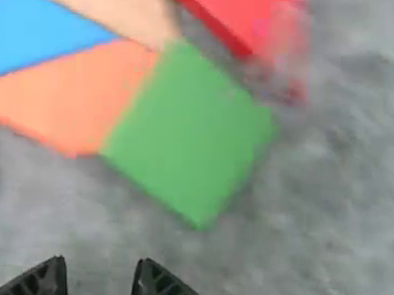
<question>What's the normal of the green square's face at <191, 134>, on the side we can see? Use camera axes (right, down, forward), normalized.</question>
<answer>(0.37, -0.09, -0.93)</answer>
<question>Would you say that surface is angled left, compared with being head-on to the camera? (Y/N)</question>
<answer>N</answer>
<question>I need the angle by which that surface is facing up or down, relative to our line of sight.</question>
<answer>up by 7 degrees</answer>
